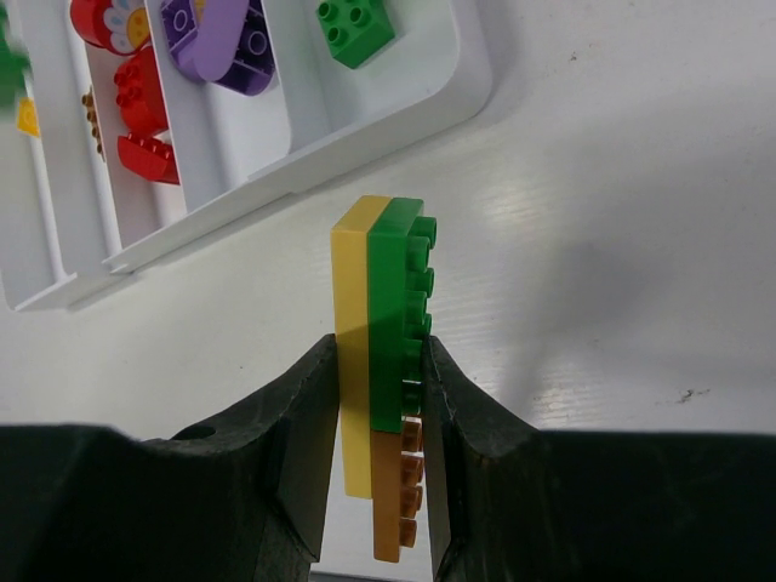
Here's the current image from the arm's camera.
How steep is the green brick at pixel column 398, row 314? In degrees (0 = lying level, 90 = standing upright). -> 14 degrees.
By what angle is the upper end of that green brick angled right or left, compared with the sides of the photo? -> 2 degrees right.
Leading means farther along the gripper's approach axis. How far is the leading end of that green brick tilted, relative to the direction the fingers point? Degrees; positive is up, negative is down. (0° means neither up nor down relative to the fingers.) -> 61
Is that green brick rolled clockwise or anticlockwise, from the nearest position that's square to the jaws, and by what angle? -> 2 degrees clockwise.
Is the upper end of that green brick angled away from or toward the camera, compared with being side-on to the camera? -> Toward.
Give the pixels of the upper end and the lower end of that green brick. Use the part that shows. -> column 401, row 198 and column 394, row 432
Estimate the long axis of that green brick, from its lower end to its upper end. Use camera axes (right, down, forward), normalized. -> (0.02, -0.93, -0.36)
